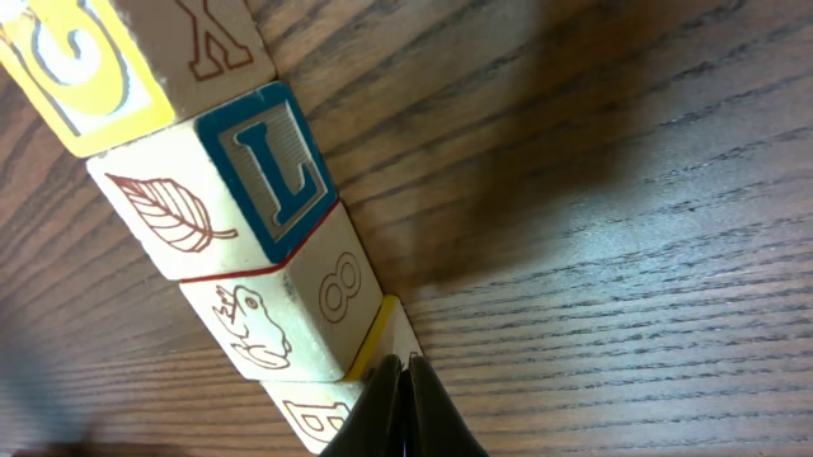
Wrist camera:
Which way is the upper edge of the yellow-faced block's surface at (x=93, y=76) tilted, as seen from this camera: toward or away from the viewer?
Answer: toward
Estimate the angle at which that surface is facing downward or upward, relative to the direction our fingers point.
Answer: down by 7 deg
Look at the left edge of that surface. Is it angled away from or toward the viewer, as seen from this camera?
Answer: away
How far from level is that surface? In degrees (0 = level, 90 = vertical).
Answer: 2 deg
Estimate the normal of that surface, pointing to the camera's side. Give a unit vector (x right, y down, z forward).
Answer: (-0.25, 0.51, -0.82)
